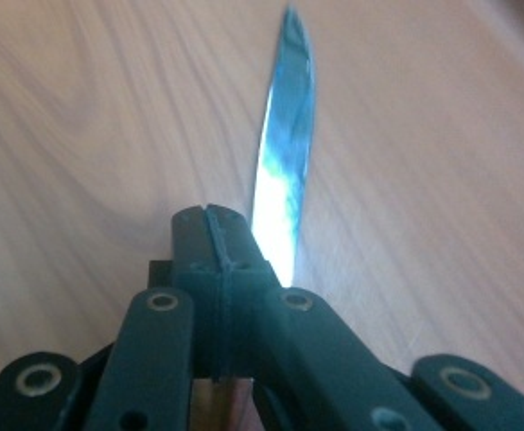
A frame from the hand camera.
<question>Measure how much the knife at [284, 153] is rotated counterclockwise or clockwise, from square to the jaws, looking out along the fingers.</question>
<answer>9° clockwise</answer>
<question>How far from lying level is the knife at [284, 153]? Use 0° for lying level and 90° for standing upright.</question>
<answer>1°</answer>
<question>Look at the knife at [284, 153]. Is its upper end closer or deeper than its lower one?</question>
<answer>deeper</answer>
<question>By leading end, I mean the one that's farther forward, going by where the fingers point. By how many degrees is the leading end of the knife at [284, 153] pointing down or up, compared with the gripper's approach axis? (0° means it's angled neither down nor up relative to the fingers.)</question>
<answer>63° up</answer>
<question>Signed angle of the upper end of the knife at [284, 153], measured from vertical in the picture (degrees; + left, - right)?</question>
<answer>-6</answer>
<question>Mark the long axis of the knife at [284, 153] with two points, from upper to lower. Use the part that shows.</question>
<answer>[299, 7] and [271, 284]</answer>
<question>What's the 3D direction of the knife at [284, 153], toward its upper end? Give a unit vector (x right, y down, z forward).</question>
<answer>(0.11, -0.98, 0.19)</answer>
